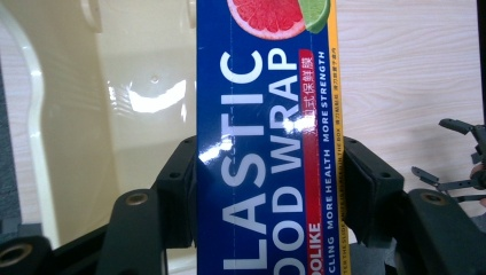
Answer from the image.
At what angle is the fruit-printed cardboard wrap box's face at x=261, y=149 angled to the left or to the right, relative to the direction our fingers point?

4° right

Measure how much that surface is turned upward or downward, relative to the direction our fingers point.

23° up

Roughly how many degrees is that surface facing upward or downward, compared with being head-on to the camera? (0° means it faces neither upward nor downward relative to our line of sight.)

3° up

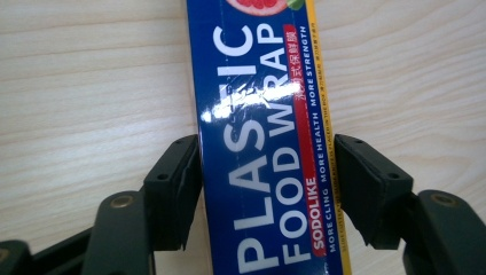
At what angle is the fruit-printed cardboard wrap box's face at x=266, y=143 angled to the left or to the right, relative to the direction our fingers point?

10° right

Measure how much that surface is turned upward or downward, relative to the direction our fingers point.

25° up

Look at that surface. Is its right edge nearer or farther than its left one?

Farther

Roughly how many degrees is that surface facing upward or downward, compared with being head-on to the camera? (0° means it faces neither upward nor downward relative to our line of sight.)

7° up

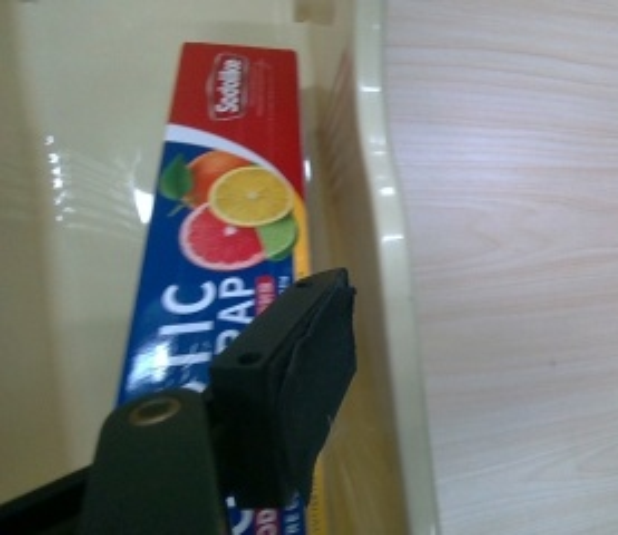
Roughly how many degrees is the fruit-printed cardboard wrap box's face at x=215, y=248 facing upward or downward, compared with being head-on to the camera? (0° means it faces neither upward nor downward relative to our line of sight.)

21° up

